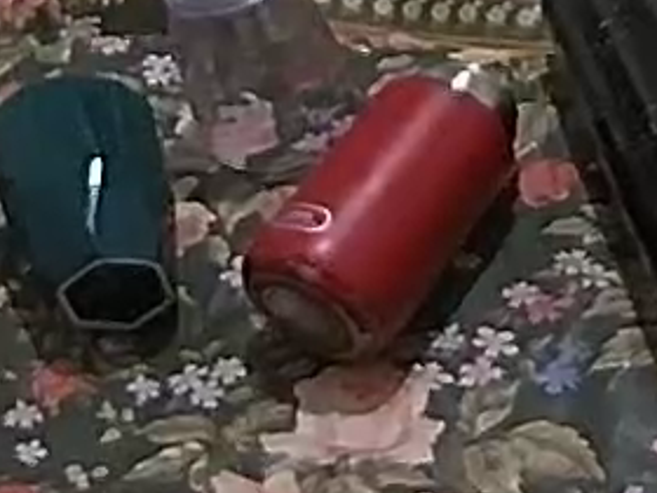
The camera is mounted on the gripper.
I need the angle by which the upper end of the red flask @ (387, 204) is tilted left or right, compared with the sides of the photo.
right by 36 deg
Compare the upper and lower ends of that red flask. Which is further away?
upper
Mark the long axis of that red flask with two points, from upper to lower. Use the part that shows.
(486, 67) and (287, 337)
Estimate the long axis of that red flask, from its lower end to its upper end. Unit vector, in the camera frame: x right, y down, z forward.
(0.52, -0.71, 0.48)
